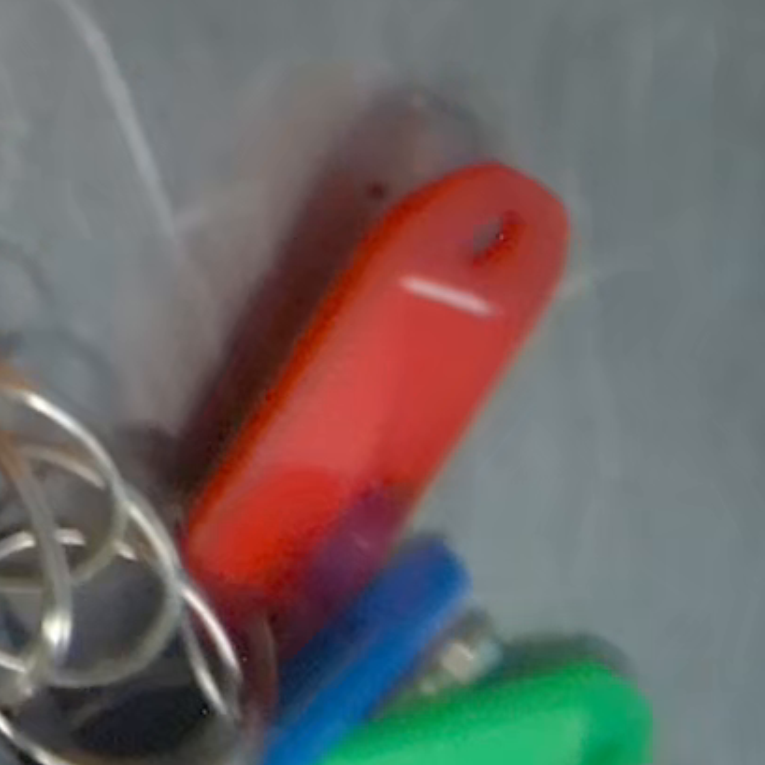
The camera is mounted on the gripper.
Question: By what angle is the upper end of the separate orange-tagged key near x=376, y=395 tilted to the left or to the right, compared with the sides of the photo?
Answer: Right by 34°

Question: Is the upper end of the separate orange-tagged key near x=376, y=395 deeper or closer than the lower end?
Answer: Closer

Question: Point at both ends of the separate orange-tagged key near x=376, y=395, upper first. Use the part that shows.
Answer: x=523, y=174 and x=230, y=615

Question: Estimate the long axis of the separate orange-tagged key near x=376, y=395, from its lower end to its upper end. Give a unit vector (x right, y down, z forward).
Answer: x=0.57, y=-0.81, z=-0.13

